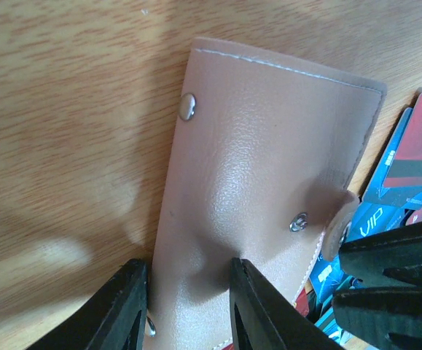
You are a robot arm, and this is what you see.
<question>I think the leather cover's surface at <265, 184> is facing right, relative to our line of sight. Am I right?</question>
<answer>Yep.</answer>
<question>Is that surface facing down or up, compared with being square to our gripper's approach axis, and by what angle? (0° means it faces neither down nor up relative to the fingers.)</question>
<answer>Down by 2°.</answer>
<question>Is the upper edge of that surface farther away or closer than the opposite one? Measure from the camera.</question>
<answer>Closer.</answer>
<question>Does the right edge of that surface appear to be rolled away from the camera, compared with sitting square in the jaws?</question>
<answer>Yep.</answer>
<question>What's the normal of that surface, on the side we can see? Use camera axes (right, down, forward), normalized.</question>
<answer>(0.56, 0.41, -0.72)</answer>
